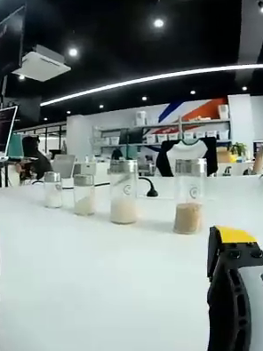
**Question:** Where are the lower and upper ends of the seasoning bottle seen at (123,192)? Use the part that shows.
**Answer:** (122,223) and (124,160)

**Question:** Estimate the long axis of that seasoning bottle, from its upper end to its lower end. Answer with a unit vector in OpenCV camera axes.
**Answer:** [-0.02, 1.00, 0.09]

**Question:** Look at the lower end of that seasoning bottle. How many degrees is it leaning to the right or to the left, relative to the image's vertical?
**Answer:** To the left by 2°.

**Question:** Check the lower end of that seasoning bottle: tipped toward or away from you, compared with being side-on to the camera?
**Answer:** Away from me.

